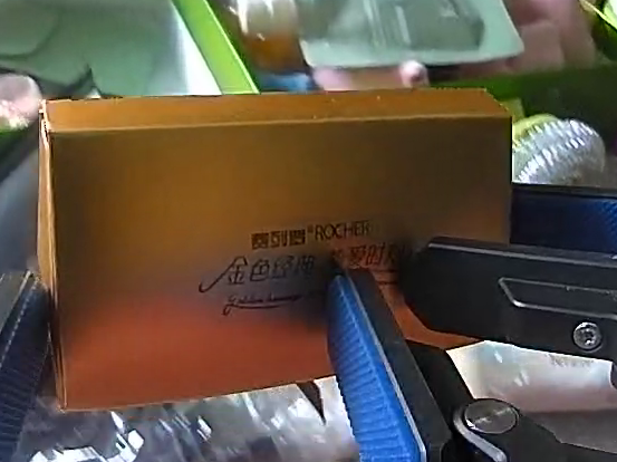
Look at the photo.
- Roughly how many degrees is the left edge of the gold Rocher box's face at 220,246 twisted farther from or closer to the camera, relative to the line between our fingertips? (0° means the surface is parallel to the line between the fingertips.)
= 12 degrees closer.
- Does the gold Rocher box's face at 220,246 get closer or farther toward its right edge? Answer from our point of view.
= Farther.
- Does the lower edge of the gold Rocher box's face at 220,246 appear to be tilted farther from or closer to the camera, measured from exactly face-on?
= Farther.
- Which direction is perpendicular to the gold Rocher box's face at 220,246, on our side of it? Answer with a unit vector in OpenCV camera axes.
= (0.38, 0.27, -0.89)
